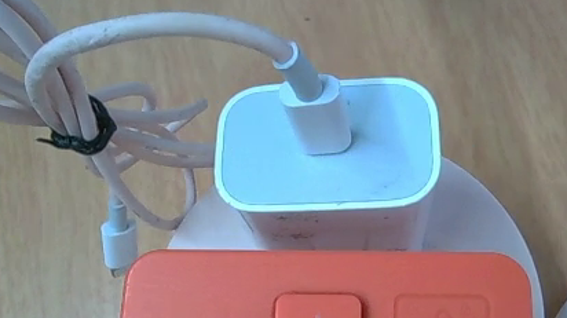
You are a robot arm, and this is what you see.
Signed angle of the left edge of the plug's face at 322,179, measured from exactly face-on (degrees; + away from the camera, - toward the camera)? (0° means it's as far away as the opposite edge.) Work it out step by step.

Normal (right, down, forward): x=-0.15, y=-0.47, z=-0.87
Result: 5

